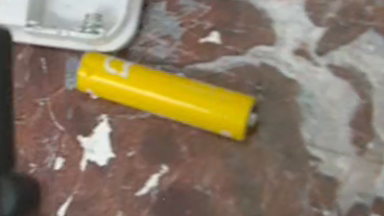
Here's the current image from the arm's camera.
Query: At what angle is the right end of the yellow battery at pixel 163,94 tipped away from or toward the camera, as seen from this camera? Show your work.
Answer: Ends: right 254,122; left 78,67
Axis, left to right (right, down, forward): (0.94, 0.29, -0.17)
Result: toward by 13 deg
